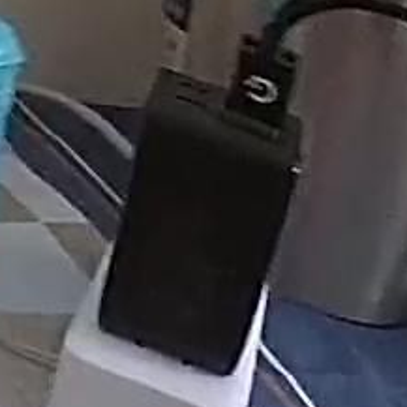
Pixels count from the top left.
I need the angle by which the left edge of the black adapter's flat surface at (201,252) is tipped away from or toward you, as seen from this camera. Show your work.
Normal (right, down, forward): x=-0.09, y=0.37, z=-0.93
Result: 6° away from me
